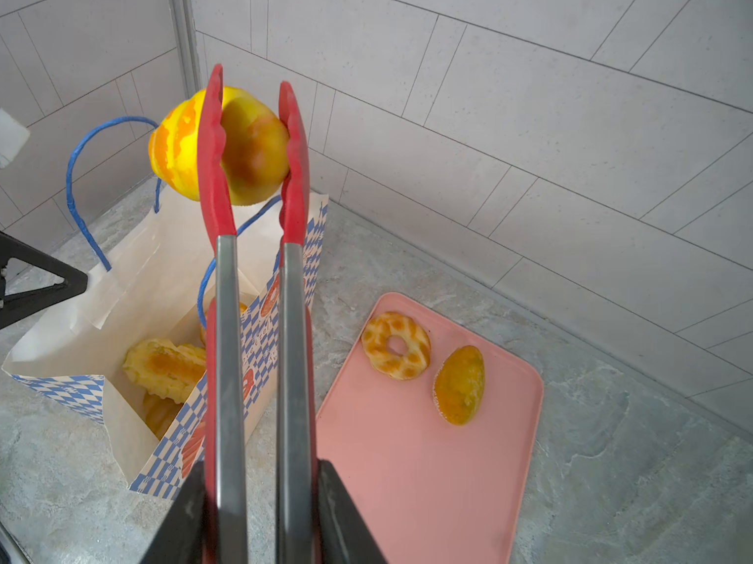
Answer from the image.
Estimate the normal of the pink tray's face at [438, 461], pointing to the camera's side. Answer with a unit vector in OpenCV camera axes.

(0.28, -0.54, -0.79)

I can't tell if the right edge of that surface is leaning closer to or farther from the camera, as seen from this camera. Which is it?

farther

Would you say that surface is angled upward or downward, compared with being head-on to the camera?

up

